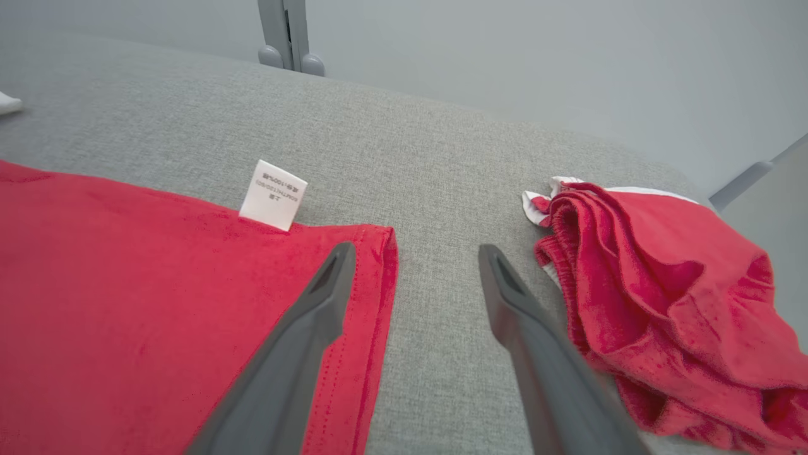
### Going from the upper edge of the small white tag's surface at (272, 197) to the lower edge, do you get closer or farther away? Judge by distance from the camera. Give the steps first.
Normal (right, down, forward): [0.10, 0.44, -0.89]
Result: farther away

